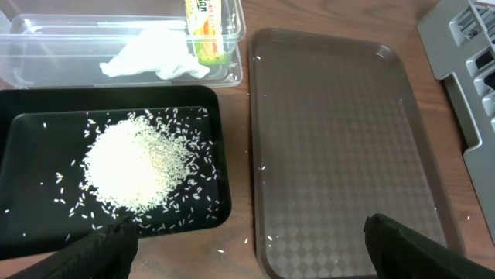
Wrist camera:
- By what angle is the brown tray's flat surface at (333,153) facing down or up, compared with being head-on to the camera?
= 23 degrees up
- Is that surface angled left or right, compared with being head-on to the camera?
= right
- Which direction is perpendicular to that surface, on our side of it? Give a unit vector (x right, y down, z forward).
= [0.18, -0.39, -0.90]
